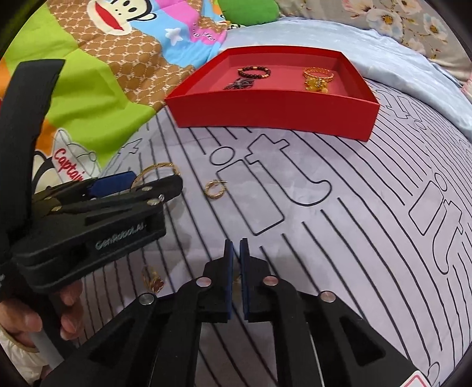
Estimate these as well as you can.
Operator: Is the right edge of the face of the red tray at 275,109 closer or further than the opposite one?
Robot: closer
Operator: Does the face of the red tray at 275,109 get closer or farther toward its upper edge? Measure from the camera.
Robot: closer
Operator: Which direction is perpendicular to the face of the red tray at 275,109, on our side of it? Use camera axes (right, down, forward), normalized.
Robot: (-0.28, 0.85, -0.46)
